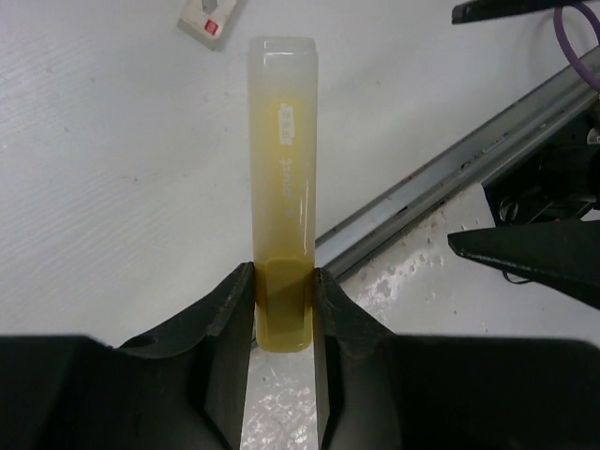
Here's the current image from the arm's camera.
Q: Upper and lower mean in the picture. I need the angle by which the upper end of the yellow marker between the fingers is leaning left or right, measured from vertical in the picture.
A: 0°.
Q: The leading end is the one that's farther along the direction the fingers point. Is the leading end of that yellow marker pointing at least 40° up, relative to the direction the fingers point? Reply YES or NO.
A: YES
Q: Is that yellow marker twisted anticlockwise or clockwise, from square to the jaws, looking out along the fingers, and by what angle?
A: Clockwise by 1°.
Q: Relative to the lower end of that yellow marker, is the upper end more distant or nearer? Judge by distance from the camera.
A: Nearer.
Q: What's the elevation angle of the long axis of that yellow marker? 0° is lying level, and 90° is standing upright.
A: 5°.
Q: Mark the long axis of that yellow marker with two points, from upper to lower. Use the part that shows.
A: column 284, row 37 and column 282, row 351
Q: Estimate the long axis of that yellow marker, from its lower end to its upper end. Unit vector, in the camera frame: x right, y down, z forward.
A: (0.02, -0.97, -0.22)
